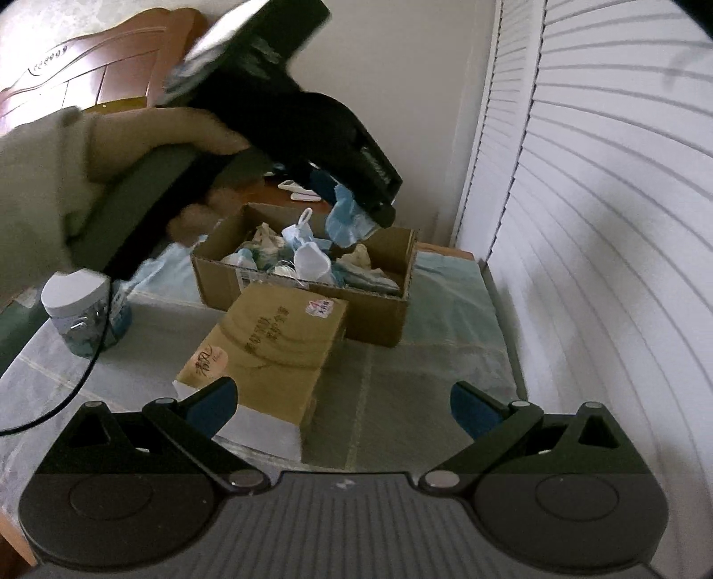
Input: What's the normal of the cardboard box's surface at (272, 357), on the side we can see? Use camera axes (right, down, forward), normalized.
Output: (0.12, -0.80, -0.59)
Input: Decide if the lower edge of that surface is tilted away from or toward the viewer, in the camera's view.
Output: toward the viewer
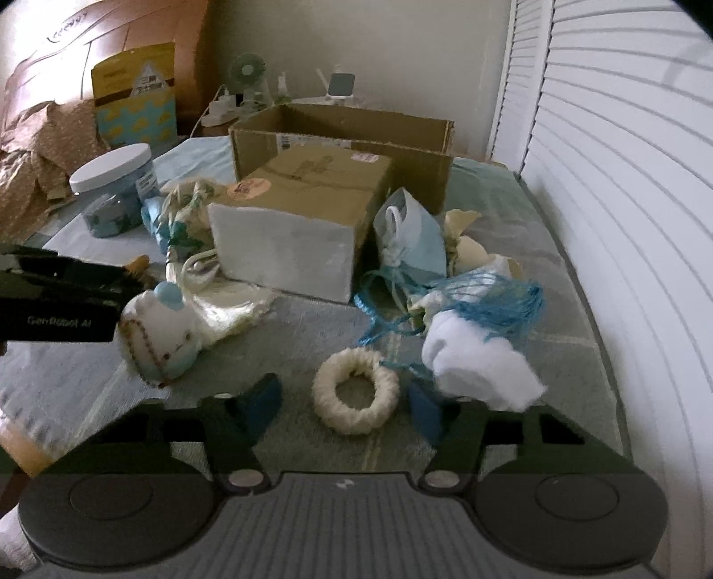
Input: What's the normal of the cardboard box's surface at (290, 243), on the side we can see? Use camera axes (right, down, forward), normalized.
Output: (-0.25, 0.59, -0.77)
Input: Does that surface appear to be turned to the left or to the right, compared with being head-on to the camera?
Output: to the left
